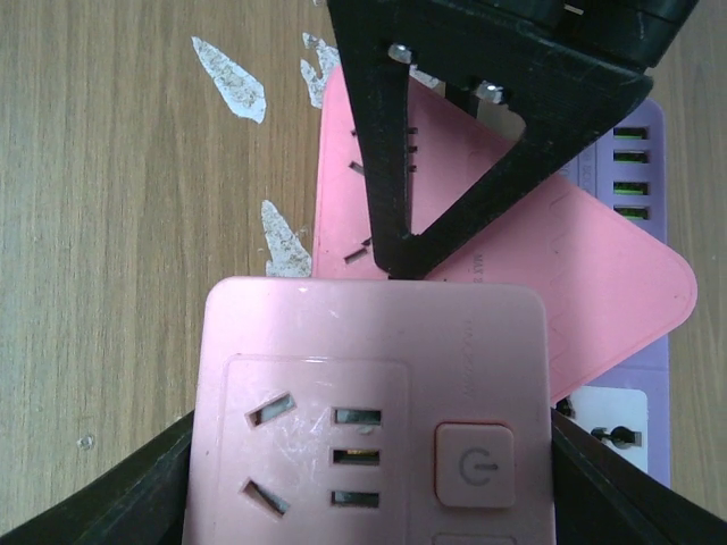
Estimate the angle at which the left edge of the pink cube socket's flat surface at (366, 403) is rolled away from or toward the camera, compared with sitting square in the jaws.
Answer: Away from the camera by 2 deg
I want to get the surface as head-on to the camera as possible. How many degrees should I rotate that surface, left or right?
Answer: Turn it right by 3 deg
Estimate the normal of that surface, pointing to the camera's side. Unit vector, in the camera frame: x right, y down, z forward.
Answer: (-0.05, -0.20, -0.98)
